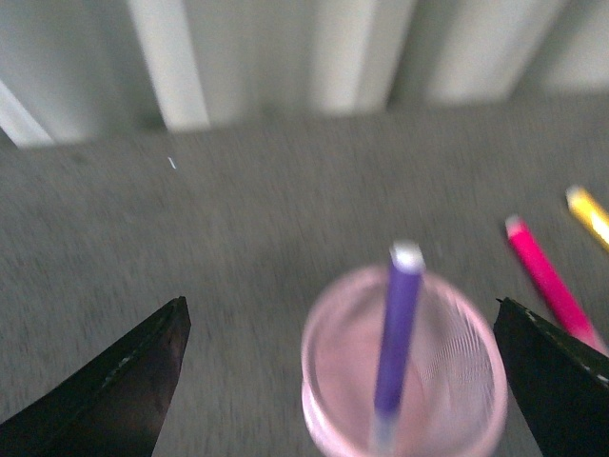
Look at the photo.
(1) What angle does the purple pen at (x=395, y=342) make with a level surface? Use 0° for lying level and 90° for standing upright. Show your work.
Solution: Ends: lower (x=379, y=455); upper (x=409, y=241)
Axis, upper to lower (right, down, forward): x=-0.05, y=0.96, z=0.27
Up: x=0.08, y=-0.59, z=-0.80
Result: 52 degrees
